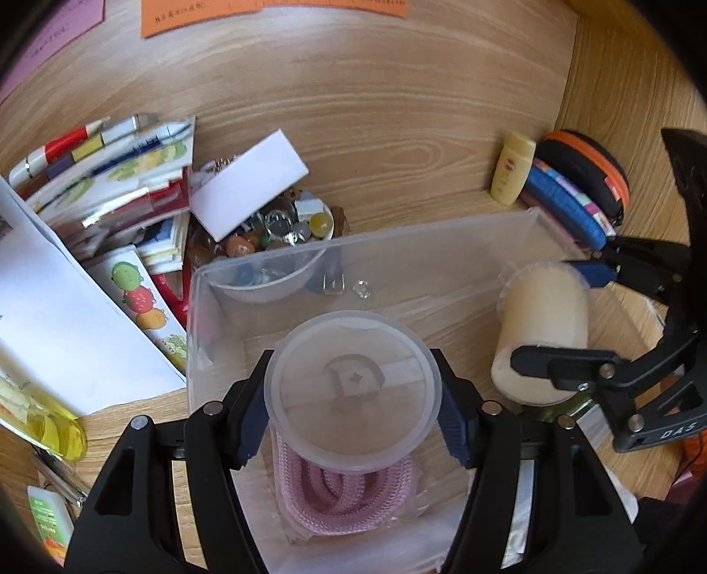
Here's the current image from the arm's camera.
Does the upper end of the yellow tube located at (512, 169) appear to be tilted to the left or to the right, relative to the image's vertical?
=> right
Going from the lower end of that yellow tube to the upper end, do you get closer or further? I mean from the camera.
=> closer
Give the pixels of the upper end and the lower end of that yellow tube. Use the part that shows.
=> (521, 135) and (501, 204)
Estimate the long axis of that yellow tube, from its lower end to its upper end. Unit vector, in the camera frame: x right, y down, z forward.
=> (0.00, -0.66, -0.75)
